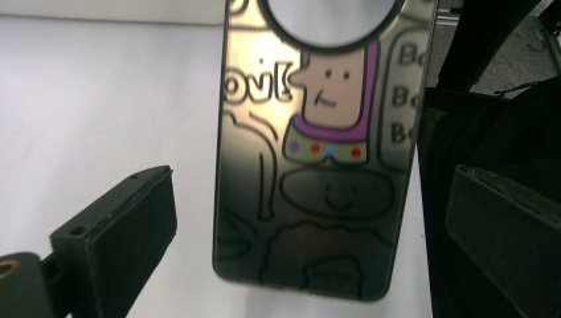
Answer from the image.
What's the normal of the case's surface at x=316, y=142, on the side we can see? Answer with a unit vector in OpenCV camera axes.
(-0.10, 0.19, -0.98)
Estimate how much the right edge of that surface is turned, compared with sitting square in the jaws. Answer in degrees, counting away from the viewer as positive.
-6
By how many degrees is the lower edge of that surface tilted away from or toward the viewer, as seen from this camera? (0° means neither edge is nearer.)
Away by 8 deg.
